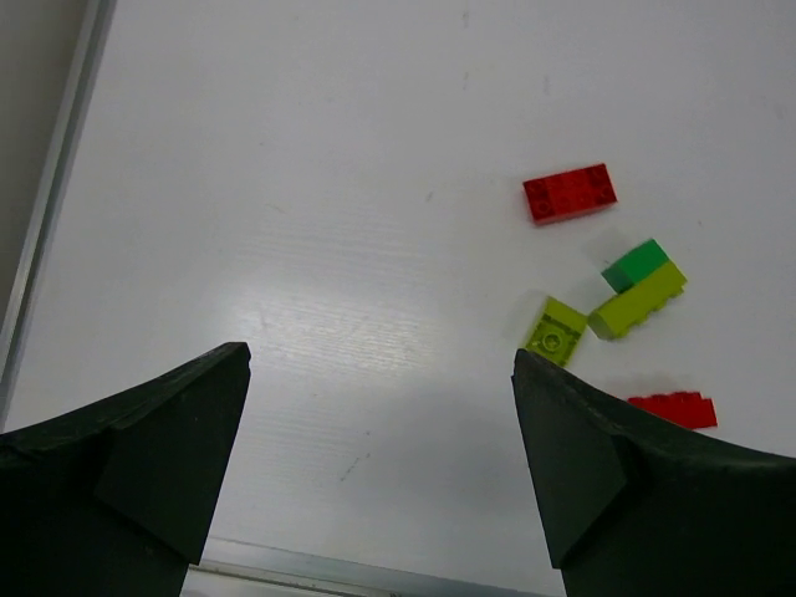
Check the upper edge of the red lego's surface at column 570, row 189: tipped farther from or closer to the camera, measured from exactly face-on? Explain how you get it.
Normal (right, down, forward): [-0.04, -0.12, -0.99]
Result: Farther
